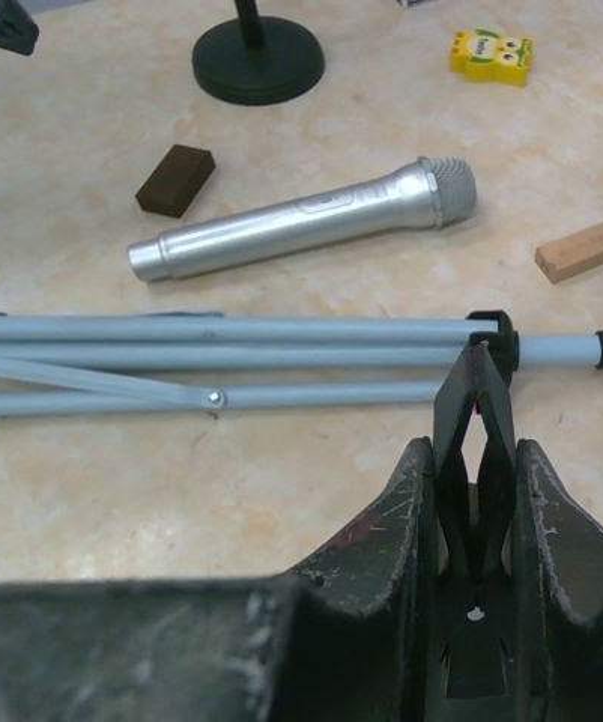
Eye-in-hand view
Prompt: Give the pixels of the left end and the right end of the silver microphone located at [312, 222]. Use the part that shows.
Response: [132, 268] and [474, 181]

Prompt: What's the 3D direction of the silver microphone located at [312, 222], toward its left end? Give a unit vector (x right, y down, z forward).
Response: x=-0.95, y=0.28, z=0.11

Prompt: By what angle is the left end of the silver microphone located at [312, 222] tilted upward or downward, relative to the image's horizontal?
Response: Down by 14 deg

